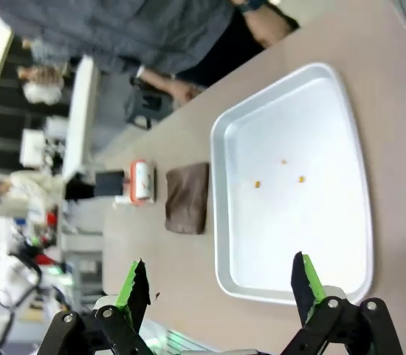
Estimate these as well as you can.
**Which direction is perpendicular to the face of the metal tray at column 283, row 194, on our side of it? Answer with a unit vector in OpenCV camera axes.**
[-0.78, -0.12, -0.62]

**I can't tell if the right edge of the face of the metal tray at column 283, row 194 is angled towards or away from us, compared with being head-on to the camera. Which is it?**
Towards.

